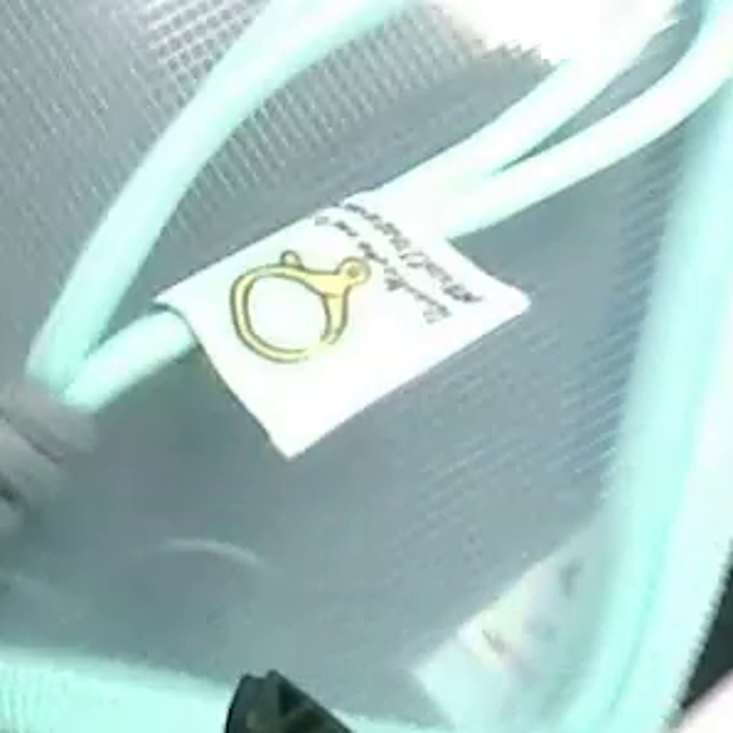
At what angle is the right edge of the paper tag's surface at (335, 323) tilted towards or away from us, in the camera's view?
17° away.
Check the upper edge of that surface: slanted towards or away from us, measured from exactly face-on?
Away.
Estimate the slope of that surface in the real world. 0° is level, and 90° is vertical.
14°.
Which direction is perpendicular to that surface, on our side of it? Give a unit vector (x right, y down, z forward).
[0.29, -0.33, -0.90]
